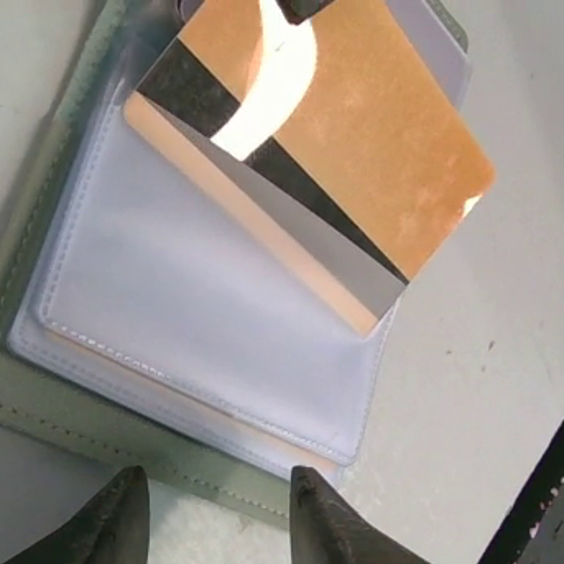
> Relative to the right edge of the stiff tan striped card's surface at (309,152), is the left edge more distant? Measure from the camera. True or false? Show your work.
Normal (right, down, forward): x=0.45, y=0.23, z=-0.86
Result: false
